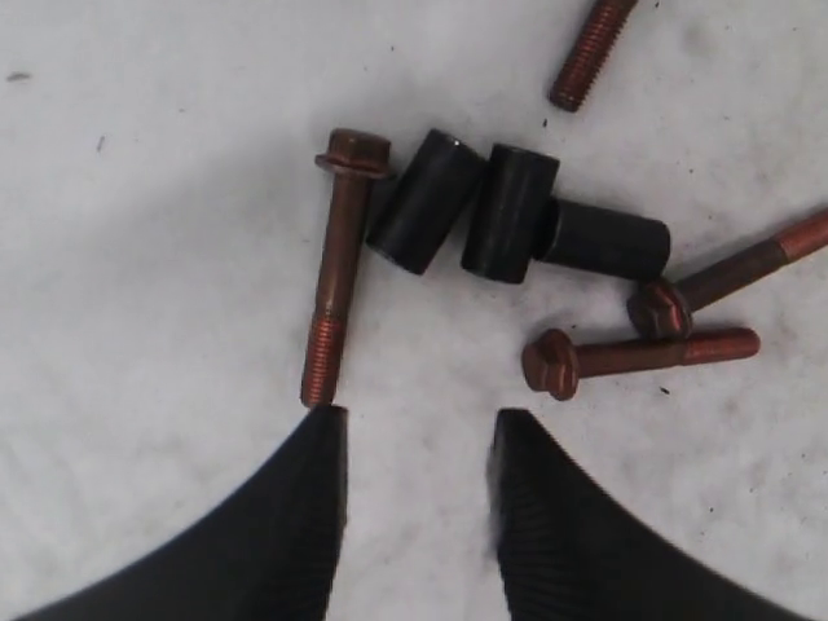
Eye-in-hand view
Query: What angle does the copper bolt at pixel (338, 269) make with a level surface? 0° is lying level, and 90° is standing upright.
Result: 5 deg
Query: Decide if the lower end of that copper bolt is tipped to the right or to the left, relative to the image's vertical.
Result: left
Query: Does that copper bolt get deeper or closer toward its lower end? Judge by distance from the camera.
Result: deeper
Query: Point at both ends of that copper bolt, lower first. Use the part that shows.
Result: (317, 407) and (359, 131)
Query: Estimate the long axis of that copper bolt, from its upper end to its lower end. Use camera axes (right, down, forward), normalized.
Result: x=-0.18, y=0.92, z=0.34
